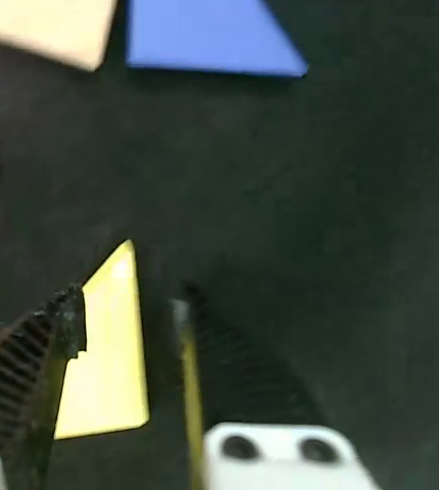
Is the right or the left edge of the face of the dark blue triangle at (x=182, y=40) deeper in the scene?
Right.

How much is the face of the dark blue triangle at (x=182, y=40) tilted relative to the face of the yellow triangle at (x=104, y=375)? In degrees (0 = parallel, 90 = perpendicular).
2°.

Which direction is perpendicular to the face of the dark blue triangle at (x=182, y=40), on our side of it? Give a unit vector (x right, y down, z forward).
(0.37, 0.40, -0.84)

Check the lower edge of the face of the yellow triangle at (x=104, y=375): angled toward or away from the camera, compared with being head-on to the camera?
Away.

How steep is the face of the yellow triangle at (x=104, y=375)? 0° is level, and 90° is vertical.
0°.

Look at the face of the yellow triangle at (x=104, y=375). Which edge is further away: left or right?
Right.

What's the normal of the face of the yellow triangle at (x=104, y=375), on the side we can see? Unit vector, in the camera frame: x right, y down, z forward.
(0.39, 0.38, -0.84)

